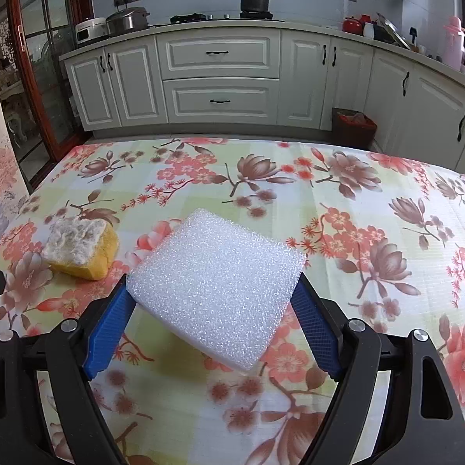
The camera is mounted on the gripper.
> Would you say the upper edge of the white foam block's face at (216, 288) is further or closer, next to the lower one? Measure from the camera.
Further.
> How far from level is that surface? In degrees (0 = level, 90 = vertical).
4°.
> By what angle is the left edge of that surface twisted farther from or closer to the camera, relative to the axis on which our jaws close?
Farther by 1°.
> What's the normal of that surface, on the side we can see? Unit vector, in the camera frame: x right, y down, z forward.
(0.05, -0.60, -0.80)
